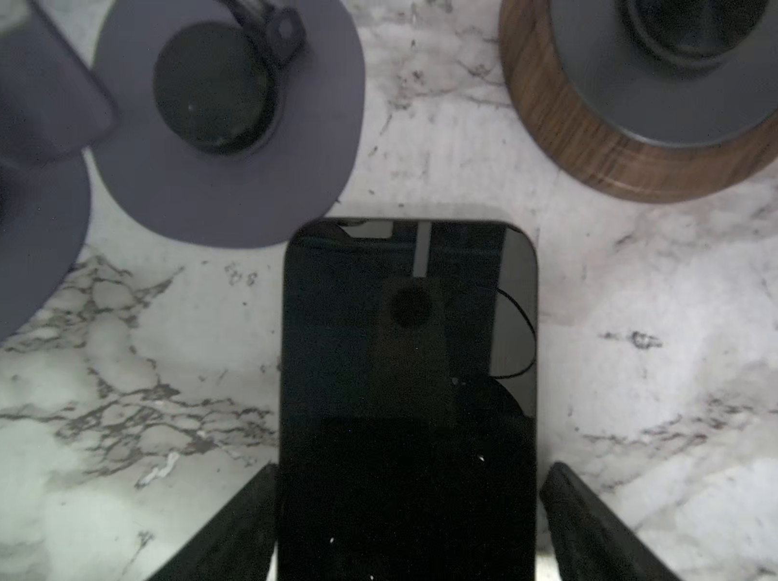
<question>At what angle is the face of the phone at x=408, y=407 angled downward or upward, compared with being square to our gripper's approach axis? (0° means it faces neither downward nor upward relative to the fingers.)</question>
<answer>up by 28°</answer>
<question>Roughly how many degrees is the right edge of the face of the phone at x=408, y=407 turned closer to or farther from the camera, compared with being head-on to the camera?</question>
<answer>closer by 1°</answer>
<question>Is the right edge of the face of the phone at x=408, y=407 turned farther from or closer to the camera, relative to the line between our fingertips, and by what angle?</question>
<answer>closer by 1°</answer>
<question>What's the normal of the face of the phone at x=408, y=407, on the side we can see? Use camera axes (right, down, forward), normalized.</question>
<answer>[-0.07, -0.06, -1.00]</answer>
